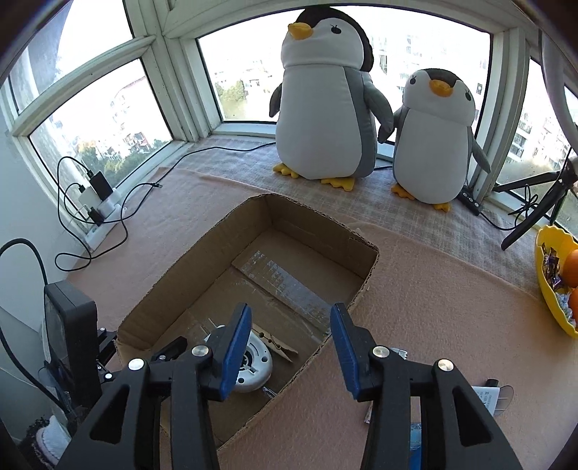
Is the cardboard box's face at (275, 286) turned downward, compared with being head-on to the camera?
No
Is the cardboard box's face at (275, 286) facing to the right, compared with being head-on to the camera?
No
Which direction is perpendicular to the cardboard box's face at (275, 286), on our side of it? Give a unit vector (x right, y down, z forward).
x=-0.15, y=-0.61, z=-0.77
